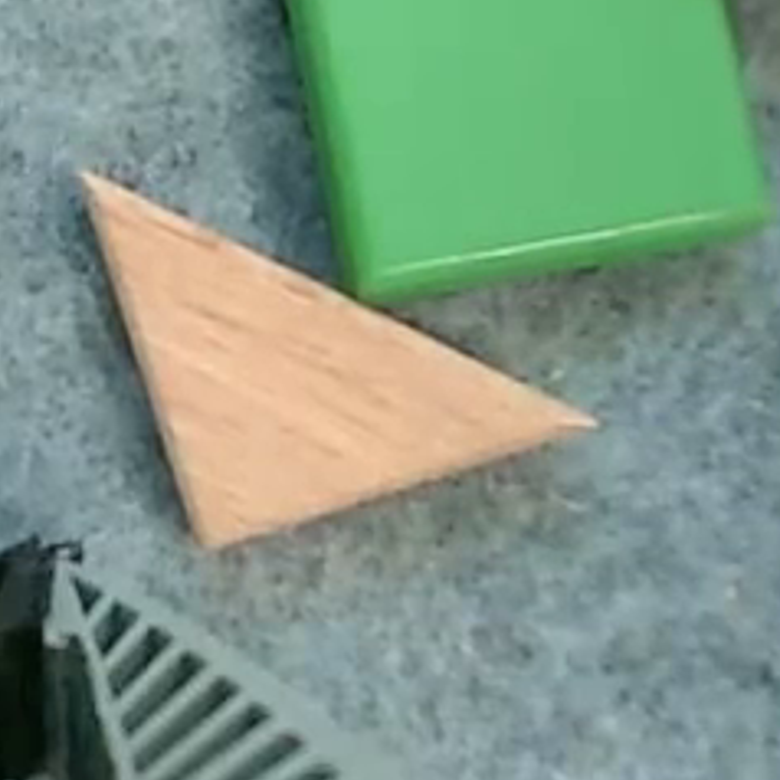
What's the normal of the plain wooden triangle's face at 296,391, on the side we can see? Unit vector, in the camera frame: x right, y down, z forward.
[0.13, -0.05, -0.99]
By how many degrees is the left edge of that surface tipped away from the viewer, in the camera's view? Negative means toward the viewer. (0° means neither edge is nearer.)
-4
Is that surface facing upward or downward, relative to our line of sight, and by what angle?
3 deg up
